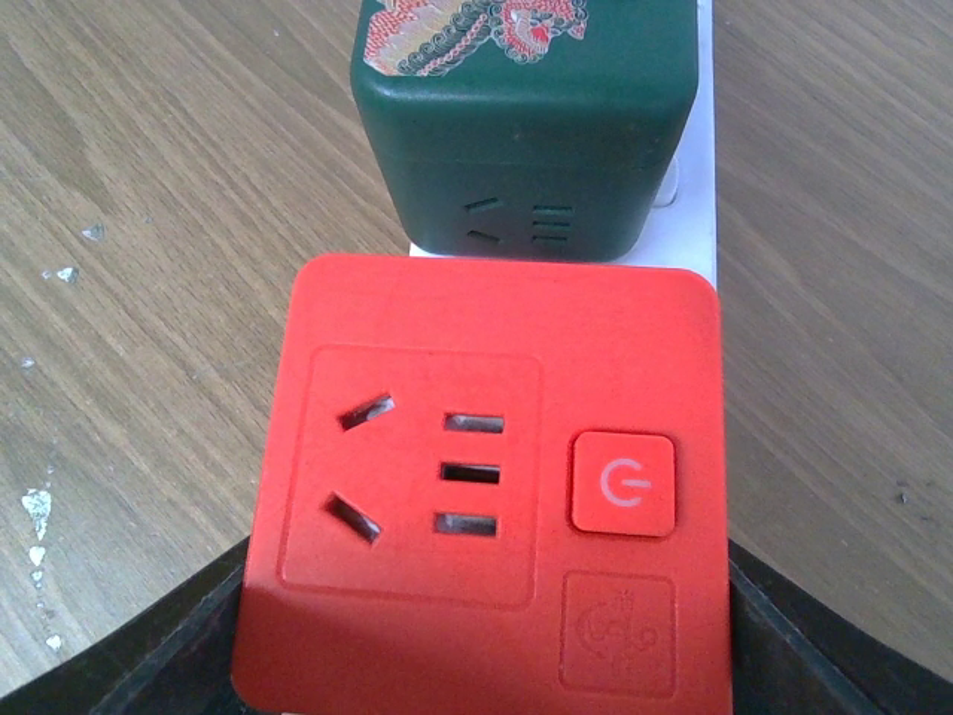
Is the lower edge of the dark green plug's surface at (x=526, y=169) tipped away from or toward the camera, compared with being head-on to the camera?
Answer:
Away
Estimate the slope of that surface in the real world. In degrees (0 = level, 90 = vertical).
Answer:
89 degrees
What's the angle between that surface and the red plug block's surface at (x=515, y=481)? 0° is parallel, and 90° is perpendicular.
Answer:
89 degrees
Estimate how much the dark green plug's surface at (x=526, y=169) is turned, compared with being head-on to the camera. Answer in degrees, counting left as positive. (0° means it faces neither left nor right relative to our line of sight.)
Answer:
4
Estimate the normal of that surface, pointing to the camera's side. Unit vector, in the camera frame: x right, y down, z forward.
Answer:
x=-0.07, y=0.96, z=-0.26
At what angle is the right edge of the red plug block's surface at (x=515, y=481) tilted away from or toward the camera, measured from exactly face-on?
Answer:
1 degree toward
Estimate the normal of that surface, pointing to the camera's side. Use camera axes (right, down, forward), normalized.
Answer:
x=-0.09, y=-0.25, z=-0.96
